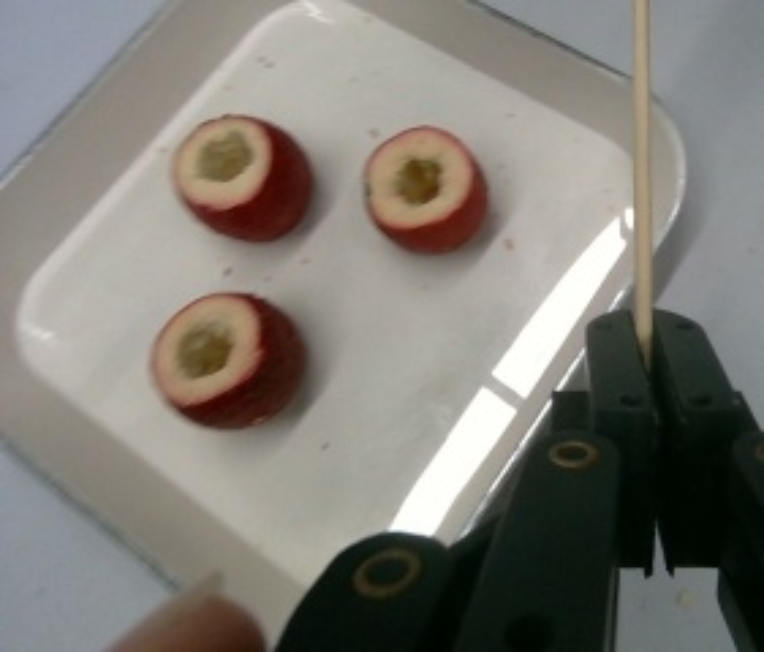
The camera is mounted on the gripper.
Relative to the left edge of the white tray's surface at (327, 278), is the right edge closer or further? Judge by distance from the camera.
Closer

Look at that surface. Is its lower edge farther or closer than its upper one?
Closer

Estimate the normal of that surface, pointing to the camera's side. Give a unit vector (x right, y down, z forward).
x=-0.37, y=-0.25, z=-0.90

